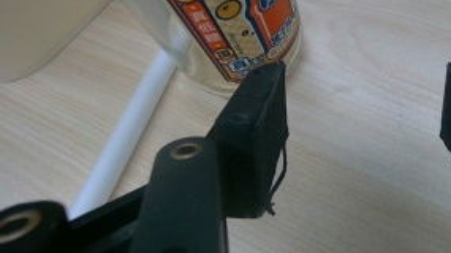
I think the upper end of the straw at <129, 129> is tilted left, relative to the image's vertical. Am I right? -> No.
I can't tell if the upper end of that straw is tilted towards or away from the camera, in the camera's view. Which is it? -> Away.
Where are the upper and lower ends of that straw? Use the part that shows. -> <169, 52> and <82, 220>
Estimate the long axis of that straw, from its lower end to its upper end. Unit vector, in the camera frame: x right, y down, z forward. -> [0.32, -0.91, 0.25]
